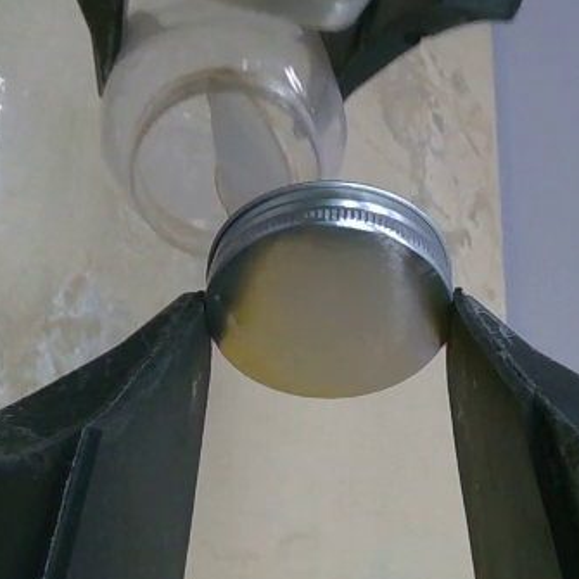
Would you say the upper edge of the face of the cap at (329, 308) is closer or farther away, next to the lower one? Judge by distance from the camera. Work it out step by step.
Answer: Normal (right, down, forward): x=-0.05, y=0.68, z=-0.73
Result: closer
